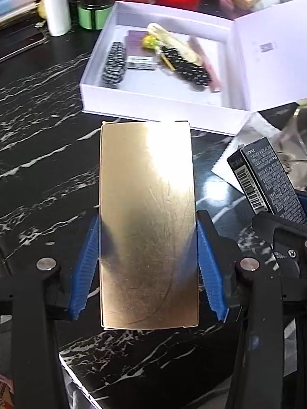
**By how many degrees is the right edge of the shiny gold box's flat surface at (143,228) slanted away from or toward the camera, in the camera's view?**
0 degrees

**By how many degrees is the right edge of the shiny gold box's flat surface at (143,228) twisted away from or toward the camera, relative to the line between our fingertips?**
0 degrees

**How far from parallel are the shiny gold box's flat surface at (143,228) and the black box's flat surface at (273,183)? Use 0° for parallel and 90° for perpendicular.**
13 degrees

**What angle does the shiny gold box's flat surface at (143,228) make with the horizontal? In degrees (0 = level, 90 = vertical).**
11 degrees

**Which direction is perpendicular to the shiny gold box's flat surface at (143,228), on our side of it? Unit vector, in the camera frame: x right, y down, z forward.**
[0.04, -0.08, -1.00]

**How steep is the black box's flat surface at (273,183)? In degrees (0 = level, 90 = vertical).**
11 degrees

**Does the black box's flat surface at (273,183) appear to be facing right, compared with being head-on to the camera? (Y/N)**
Y

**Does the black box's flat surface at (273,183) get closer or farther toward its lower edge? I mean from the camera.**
closer

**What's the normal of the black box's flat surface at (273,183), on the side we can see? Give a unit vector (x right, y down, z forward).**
[0.25, -0.15, -0.96]

